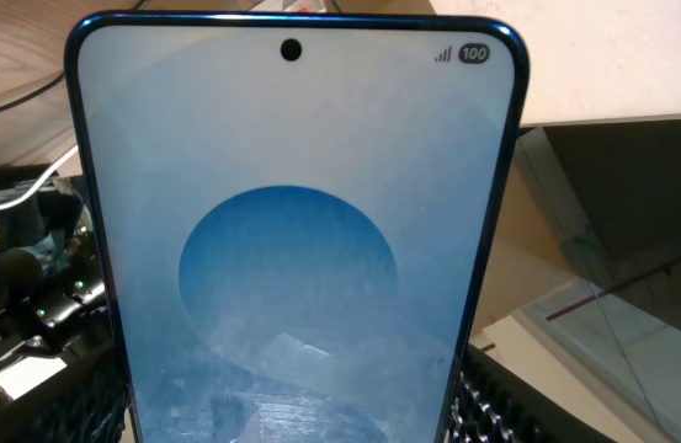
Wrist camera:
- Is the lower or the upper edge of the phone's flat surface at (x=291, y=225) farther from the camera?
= Lower.
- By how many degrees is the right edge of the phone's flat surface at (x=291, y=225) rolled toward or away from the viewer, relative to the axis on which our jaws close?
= 2° toward.
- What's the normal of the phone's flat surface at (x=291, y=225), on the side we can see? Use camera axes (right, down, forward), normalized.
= (0.08, 0.35, -0.93)
